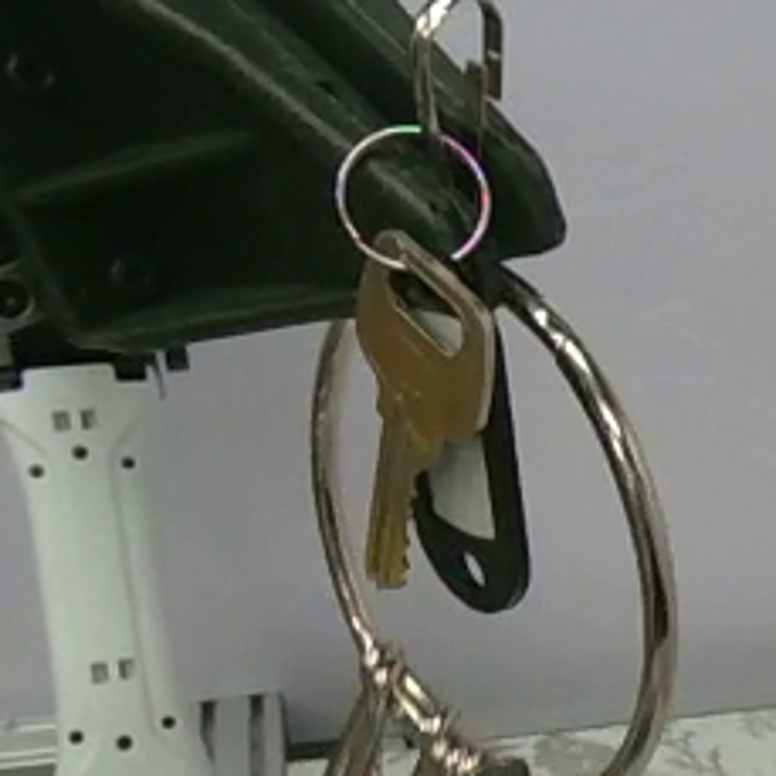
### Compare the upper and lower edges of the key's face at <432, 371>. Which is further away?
The lower edge

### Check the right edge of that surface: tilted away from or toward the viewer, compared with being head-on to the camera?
Toward the viewer

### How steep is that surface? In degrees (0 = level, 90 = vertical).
86 deg

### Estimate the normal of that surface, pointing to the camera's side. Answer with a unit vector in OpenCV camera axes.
x=-0.79, y=0.18, z=-0.58

